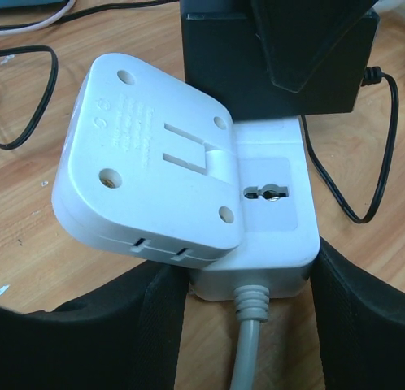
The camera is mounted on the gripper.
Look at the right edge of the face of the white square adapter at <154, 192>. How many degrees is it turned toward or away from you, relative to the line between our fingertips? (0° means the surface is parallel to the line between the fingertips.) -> 38 degrees away from me.
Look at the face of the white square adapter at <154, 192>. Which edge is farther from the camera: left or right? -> The right edge.
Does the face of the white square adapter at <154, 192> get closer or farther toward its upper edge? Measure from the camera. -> Farther.
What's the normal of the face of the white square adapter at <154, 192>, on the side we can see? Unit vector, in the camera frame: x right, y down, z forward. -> (0.52, -0.49, -0.70)
